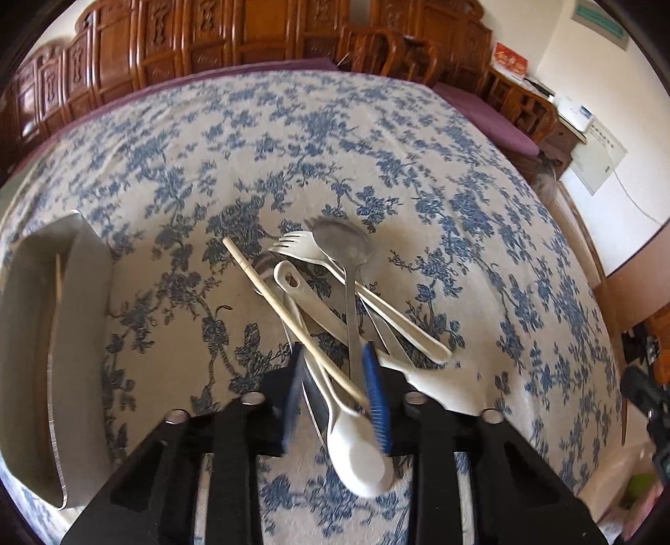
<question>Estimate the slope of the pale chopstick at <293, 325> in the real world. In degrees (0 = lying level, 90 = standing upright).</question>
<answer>1°.</answer>
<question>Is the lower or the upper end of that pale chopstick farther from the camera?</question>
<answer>Upper.</answer>
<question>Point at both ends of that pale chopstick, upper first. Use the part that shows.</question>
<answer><224, 238> and <368, 407></answer>
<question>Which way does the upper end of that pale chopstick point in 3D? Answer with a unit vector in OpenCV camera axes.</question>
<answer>[-0.67, -0.69, 0.28]</answer>
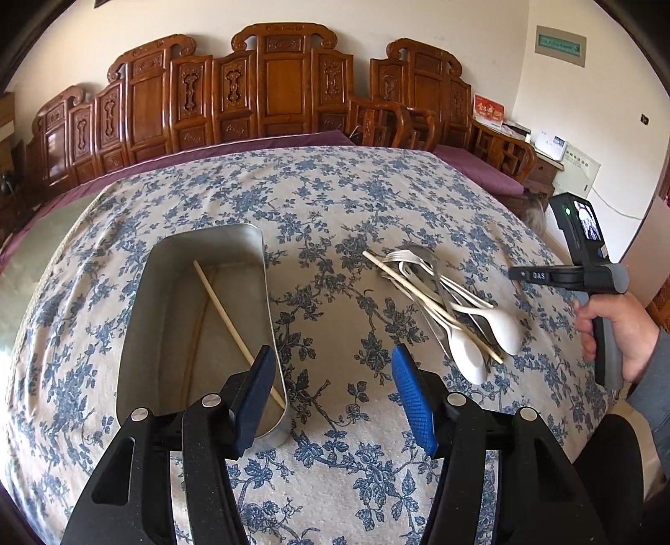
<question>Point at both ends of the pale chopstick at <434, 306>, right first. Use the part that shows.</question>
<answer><503, 362> and <362, 252></answer>
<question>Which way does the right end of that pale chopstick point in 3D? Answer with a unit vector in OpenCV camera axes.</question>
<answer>[0.71, 0.57, -0.41]</answer>
